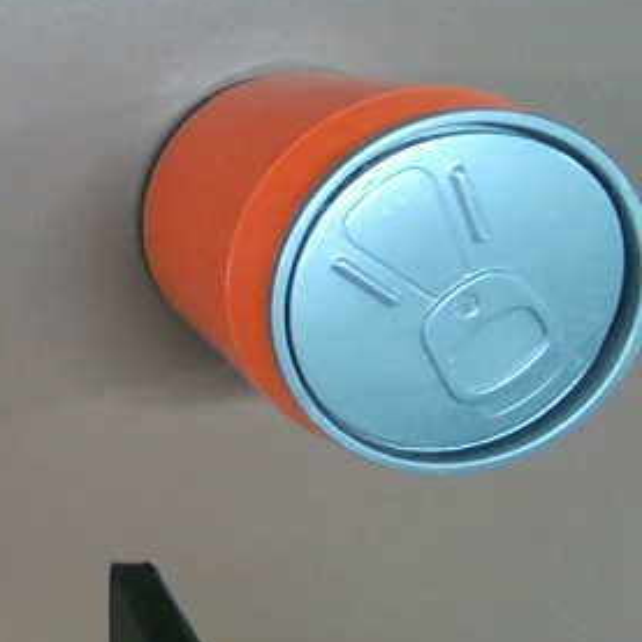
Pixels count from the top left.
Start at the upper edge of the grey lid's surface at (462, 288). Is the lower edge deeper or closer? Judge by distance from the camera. Deeper
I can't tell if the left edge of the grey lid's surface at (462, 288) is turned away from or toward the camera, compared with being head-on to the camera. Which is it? Toward
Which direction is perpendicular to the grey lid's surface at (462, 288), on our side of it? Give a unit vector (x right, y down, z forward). [0.39, 0.31, -0.87]
